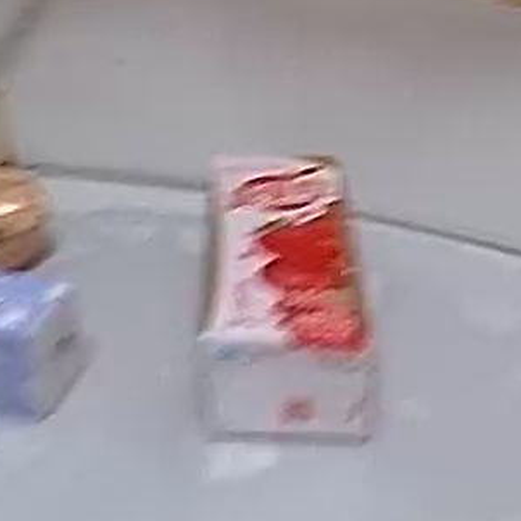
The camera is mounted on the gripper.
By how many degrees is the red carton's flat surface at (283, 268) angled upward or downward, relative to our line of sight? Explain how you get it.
Normal (right, down, forward): x=-0.01, y=-0.86, z=-0.51
Result: upward by 59 degrees
